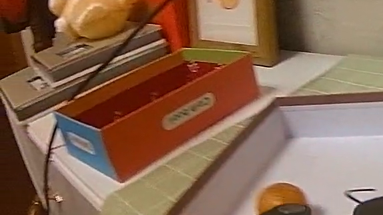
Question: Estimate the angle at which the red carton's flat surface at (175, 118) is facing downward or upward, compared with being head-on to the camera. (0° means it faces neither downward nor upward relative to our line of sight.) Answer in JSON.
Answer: {"direction": "down", "degrees": 8}

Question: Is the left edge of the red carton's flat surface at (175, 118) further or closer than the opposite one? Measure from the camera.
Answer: closer

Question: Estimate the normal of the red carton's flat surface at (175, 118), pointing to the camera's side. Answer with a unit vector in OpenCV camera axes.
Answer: x=0.57, y=0.10, z=-0.82

